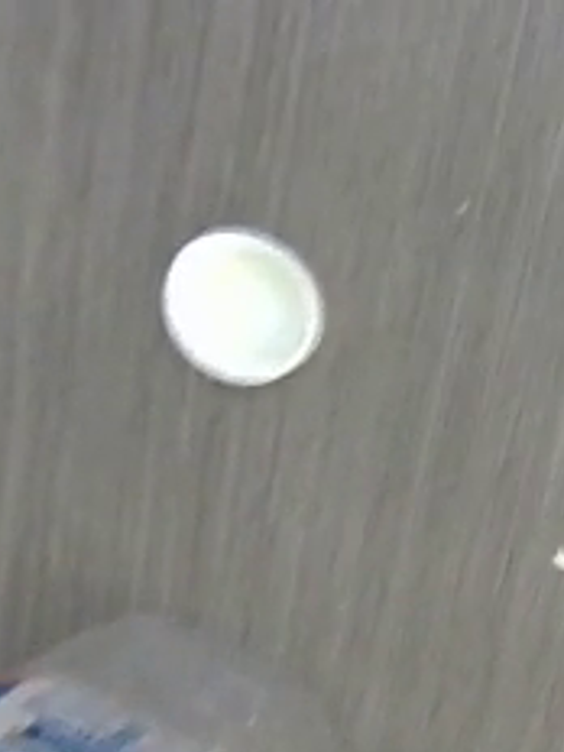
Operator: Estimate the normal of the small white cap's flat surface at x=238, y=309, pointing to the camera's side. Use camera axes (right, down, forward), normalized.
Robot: (-0.21, 0.07, -0.98)
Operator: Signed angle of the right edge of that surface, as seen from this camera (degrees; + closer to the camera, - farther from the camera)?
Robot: 14
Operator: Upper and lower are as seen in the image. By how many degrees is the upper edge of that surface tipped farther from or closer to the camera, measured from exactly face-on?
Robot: 2 deg closer to the camera
